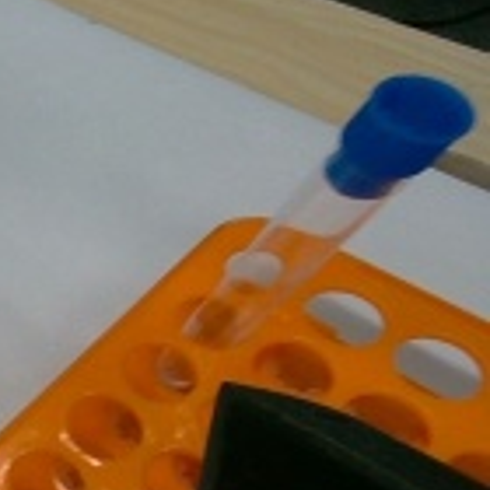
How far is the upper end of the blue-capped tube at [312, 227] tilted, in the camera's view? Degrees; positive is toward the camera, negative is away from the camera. 50
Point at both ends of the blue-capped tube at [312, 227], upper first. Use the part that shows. [448, 85] and [202, 344]
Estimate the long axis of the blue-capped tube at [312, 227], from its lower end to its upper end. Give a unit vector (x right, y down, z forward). (0.36, -0.52, -0.78)
